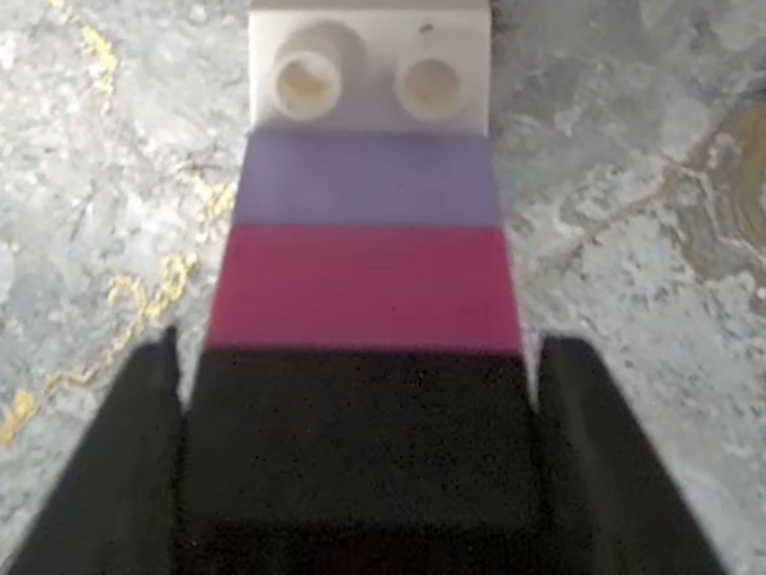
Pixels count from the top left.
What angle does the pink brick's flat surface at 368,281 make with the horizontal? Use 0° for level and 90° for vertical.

88 degrees

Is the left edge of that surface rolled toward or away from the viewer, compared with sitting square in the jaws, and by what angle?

toward by 2 degrees

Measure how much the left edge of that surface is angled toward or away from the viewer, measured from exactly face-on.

toward by 3 degrees

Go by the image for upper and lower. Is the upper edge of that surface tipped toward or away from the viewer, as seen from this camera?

away

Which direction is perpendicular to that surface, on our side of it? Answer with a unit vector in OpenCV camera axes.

(0.04, -0.79, -0.62)

